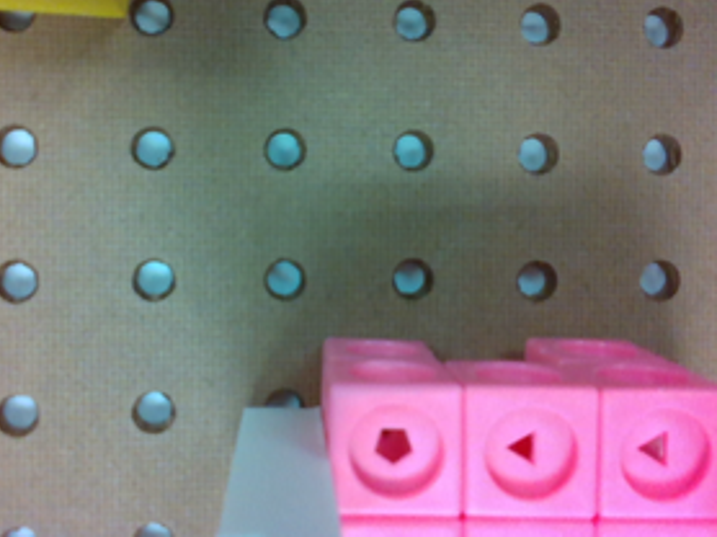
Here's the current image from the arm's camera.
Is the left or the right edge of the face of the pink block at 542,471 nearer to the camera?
left
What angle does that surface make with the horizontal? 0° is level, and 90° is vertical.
4 degrees
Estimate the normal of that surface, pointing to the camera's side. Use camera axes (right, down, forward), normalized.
(0.10, 0.04, -0.99)
